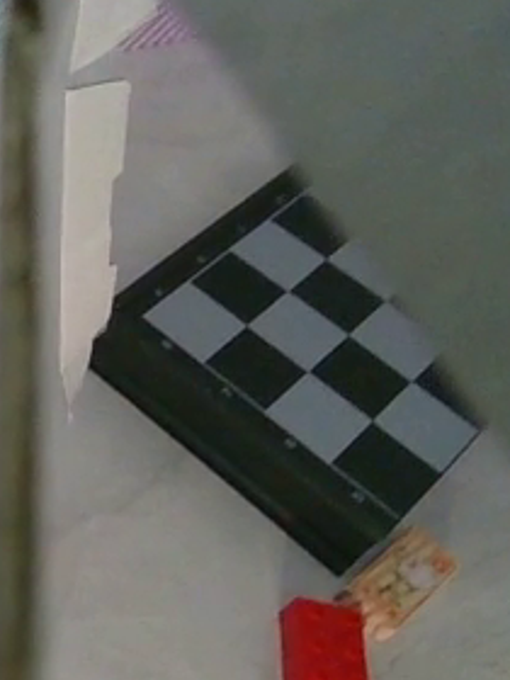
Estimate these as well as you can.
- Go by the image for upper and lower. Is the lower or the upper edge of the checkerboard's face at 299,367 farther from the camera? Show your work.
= Normal (right, down, forward): (0.38, -0.61, -0.69)
Result: upper
